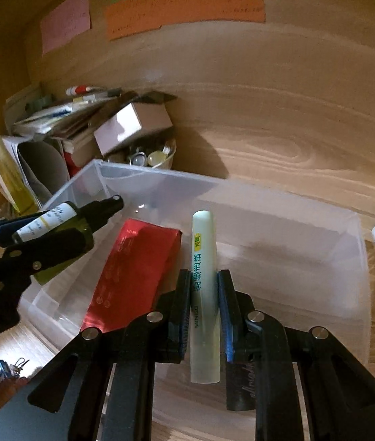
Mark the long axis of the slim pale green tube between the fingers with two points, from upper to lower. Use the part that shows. (203, 210) and (206, 384)
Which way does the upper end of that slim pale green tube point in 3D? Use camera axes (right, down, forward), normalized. x=0.02, y=-0.85, z=0.52
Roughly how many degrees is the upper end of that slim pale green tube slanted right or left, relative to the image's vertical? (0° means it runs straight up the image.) 1° left
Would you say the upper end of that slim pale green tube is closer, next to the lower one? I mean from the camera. no
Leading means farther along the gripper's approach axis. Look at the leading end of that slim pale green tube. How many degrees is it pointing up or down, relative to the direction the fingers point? 45° up
